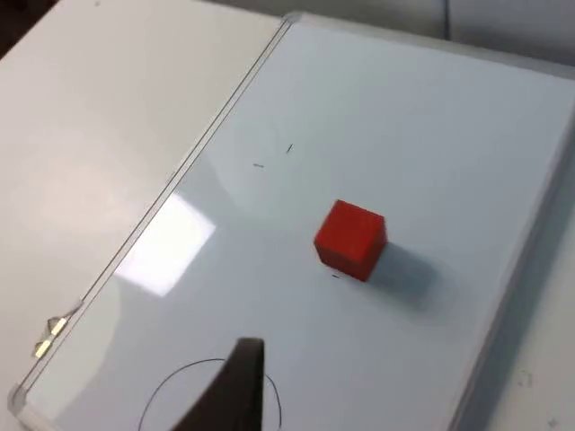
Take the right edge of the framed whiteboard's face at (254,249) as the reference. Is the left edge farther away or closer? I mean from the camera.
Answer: farther away
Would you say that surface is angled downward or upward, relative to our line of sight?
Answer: up
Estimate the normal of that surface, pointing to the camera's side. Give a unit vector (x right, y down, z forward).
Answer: x=-0.26, y=-0.48, z=-0.84
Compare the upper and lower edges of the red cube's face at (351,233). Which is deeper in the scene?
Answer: upper
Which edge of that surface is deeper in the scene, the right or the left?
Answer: left
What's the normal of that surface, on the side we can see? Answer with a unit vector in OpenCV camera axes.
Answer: x=-0.24, y=-0.45, z=-0.86
